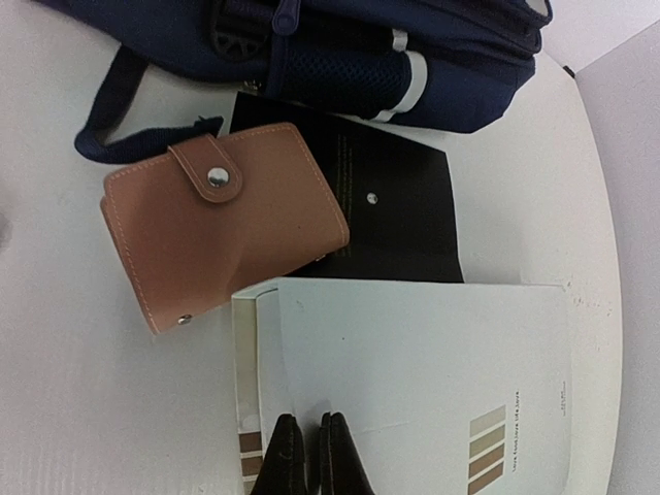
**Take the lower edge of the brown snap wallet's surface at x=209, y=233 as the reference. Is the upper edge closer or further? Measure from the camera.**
Further

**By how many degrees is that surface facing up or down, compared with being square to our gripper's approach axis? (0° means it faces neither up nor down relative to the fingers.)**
Up by 41 deg

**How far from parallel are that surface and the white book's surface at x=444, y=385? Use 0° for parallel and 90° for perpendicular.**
9 deg

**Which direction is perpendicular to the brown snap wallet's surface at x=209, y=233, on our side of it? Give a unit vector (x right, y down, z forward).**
x=0.37, y=-0.24, z=-0.90

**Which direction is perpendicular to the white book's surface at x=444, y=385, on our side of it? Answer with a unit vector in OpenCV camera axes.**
x=0.51, y=-0.26, z=-0.82

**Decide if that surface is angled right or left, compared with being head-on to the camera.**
Right

